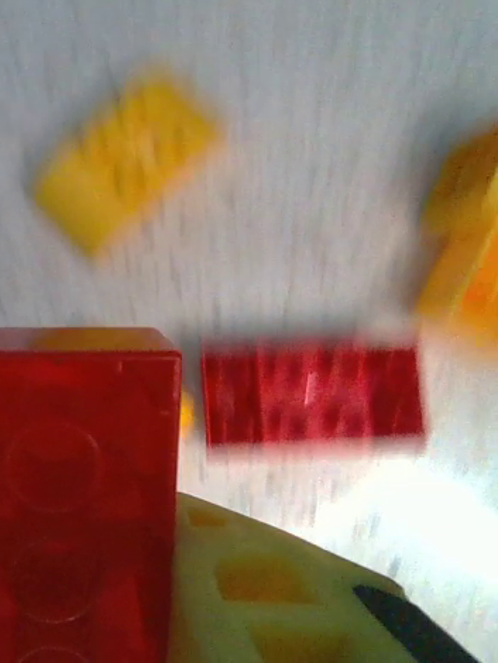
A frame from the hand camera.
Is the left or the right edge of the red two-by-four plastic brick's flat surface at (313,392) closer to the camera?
left
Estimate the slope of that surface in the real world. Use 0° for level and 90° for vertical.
3 degrees
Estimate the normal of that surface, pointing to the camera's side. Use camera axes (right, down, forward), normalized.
(0.25, -0.09, -0.96)
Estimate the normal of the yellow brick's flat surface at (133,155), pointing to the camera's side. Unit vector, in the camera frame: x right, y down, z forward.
(0.31, -0.07, -0.95)
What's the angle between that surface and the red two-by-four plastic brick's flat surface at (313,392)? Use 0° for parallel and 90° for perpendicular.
4 degrees
